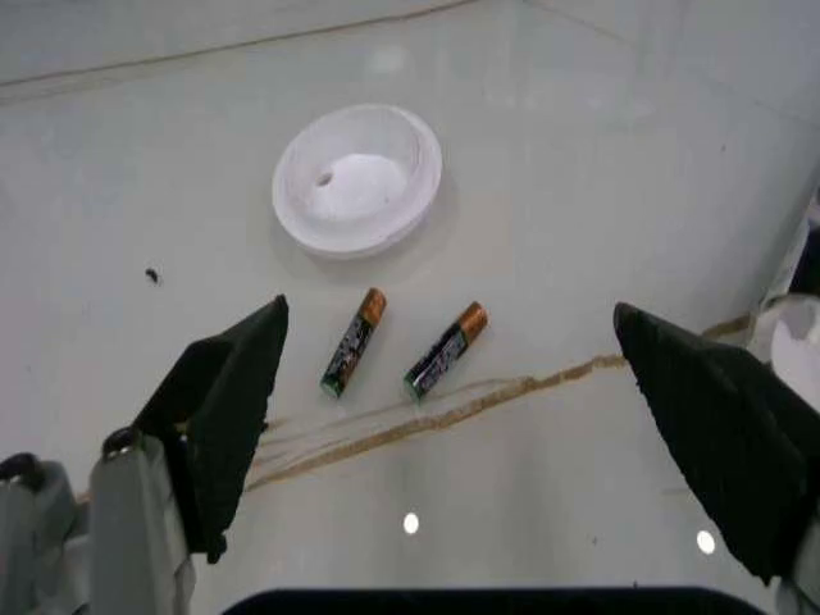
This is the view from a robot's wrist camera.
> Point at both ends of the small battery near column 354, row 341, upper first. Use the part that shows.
column 380, row 291 and column 328, row 393
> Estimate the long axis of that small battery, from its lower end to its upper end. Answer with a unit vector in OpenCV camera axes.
[0.46, -0.73, 0.51]
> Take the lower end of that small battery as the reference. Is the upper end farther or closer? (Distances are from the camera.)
Farther.
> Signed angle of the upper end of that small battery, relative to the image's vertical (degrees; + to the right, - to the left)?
27
